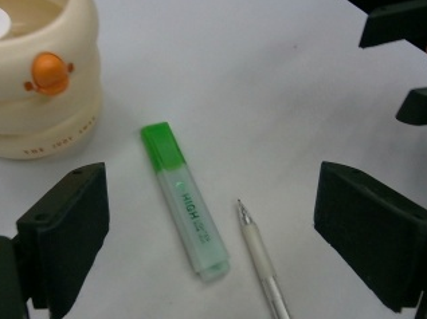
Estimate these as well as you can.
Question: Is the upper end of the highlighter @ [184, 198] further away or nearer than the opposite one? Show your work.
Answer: Ends: upper [153, 123]; lower [216, 277]
Axis, lower to upper (right, down, forward): x=-0.40, y=-0.86, z=0.32
Result: further away

